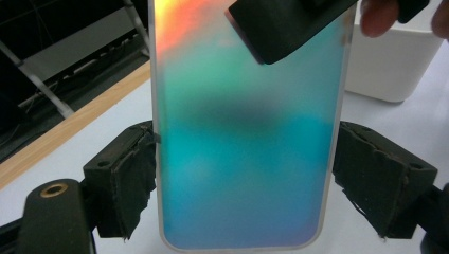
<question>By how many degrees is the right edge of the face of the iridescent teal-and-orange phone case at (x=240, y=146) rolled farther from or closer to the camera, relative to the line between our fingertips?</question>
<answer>farther by 2 degrees</answer>
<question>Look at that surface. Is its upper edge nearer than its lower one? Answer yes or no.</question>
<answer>yes</answer>
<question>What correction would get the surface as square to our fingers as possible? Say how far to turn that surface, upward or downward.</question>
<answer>turn it down by 1 degree</answer>
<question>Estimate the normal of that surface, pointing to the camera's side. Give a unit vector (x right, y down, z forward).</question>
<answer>[0.04, 0.29, -0.96]</answer>
